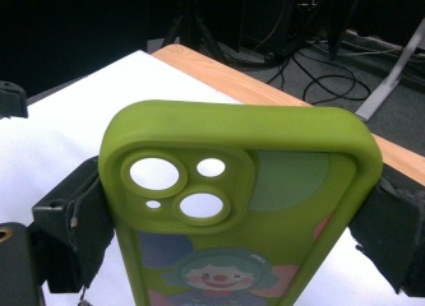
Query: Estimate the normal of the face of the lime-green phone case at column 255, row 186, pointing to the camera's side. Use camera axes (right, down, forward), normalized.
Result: (0.03, 0.61, -0.79)
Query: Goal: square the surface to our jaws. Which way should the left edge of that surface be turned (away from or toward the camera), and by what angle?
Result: 0°
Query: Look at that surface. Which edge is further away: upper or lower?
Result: lower
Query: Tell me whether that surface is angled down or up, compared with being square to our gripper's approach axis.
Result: down
